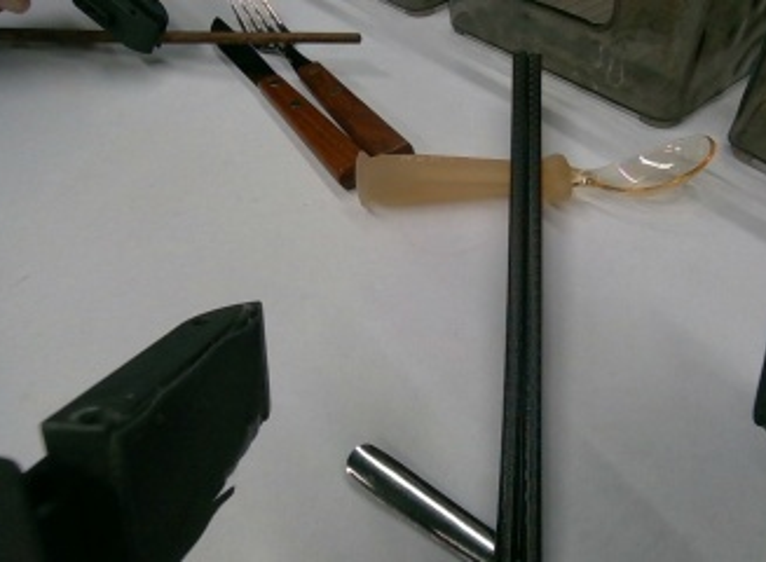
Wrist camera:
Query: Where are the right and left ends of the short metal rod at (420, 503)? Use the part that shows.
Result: (497, 552) and (348, 455)
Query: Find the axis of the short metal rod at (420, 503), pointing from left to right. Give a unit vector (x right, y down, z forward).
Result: (0.78, 0.36, -0.52)
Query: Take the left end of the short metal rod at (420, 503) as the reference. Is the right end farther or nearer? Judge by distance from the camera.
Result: nearer
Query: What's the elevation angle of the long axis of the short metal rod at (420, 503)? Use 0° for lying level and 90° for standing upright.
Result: 0°
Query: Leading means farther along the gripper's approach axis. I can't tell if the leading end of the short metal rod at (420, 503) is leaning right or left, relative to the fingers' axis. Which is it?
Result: left
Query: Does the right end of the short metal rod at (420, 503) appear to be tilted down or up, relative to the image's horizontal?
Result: down
